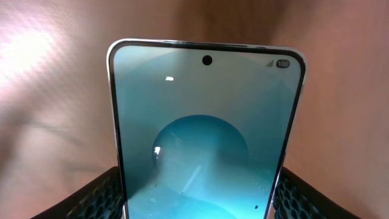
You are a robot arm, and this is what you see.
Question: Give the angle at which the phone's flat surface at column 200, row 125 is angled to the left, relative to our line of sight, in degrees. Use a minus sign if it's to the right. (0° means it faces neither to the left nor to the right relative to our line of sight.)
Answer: 0

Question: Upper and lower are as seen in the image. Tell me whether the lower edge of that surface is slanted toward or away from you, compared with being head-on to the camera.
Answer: Away.

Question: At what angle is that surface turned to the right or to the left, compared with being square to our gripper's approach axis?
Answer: 1 degree left.

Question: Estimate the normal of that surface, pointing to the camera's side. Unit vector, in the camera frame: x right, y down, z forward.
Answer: x=-0.03, y=0.32, z=-0.95

